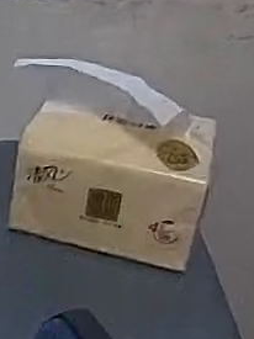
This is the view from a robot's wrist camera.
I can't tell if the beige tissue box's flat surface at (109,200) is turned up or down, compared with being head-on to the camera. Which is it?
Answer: down
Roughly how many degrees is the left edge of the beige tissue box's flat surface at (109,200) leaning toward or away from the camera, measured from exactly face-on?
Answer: away from the camera by 12°
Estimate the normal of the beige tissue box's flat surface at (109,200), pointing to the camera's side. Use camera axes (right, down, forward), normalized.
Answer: (-0.16, 0.48, -0.86)
